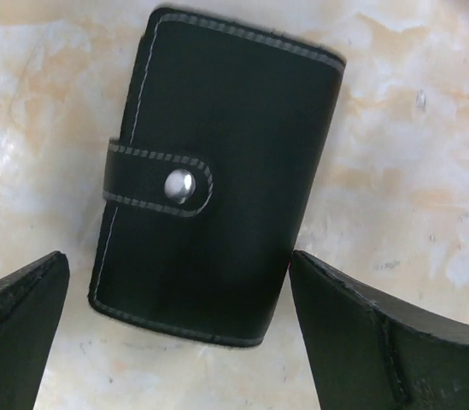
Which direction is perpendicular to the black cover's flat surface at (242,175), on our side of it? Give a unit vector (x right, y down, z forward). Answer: [0.16, 0.16, -0.97]
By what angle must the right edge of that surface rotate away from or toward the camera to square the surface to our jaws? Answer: Turn it toward the camera by 2 degrees.
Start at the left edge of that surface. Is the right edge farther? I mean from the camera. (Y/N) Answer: Y
